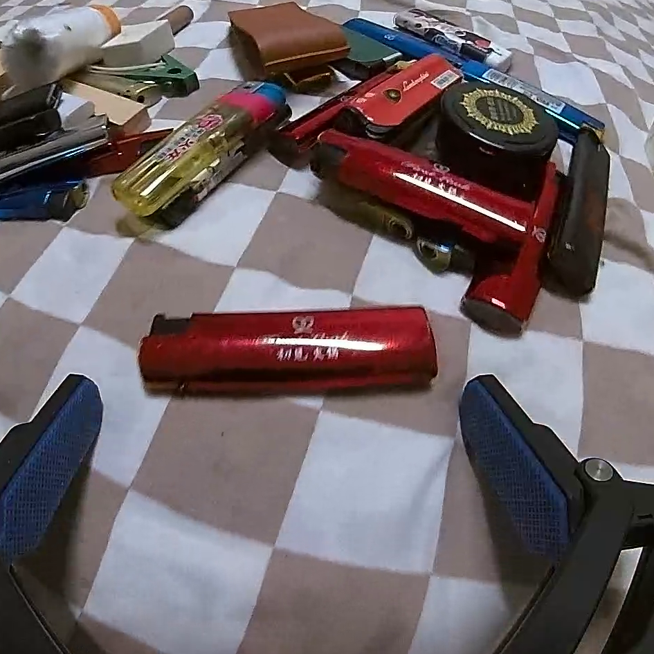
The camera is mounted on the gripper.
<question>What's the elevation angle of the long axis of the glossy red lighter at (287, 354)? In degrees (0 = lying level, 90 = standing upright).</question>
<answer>0°</answer>
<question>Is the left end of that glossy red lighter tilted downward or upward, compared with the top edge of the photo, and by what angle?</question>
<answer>2° downward</answer>
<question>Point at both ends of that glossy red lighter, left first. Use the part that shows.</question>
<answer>(138, 354) and (435, 346)</answer>
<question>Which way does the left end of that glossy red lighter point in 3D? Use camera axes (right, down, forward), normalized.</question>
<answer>(-1.00, 0.04, -0.05)</answer>
